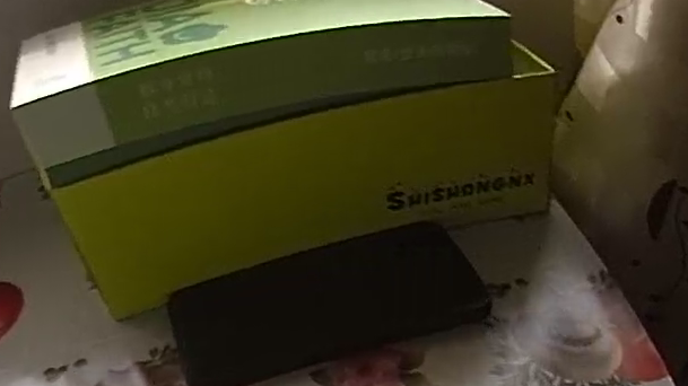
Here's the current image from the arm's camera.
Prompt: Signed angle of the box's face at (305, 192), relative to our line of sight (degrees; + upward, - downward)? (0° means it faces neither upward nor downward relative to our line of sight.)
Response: -33

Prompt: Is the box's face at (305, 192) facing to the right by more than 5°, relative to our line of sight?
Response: yes

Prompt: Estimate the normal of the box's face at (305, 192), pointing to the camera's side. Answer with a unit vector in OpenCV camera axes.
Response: [0.32, 0.53, -0.78]

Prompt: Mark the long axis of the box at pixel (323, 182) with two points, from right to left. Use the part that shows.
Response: (573, 135) and (78, 260)

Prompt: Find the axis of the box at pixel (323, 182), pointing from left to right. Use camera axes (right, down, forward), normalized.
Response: [0.94, -0.28, 0.20]

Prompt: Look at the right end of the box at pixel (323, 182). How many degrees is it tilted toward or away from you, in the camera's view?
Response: away from me by 12°

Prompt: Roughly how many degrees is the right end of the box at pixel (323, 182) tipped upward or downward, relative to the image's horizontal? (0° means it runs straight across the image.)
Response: upward by 14°

